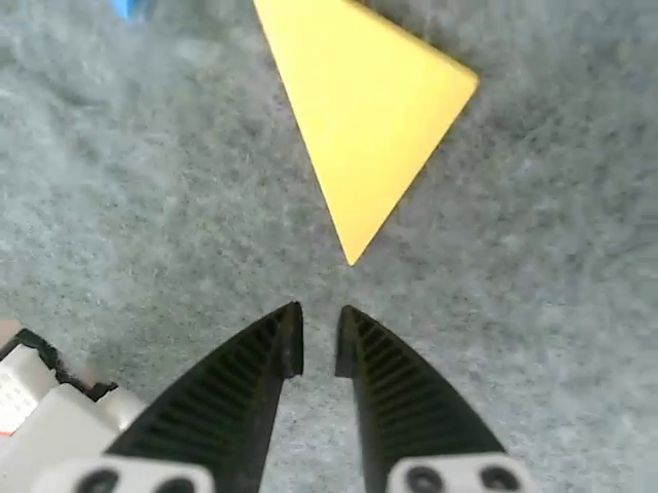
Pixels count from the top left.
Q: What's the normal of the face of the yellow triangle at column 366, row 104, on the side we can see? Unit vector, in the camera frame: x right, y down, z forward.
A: [-0.23, 0.53, -0.82]
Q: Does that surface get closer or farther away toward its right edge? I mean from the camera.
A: Closer
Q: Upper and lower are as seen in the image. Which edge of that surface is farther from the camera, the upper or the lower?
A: Lower
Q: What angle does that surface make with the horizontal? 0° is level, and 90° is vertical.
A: 2 deg
